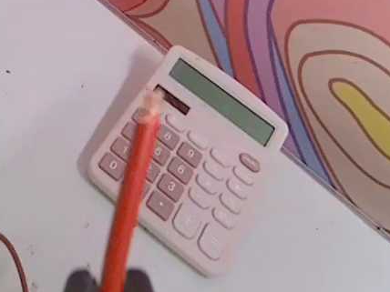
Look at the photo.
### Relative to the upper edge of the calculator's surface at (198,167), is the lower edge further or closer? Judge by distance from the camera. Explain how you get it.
Normal (right, down, forward): x=0.38, y=-0.49, z=-0.78
Result: closer

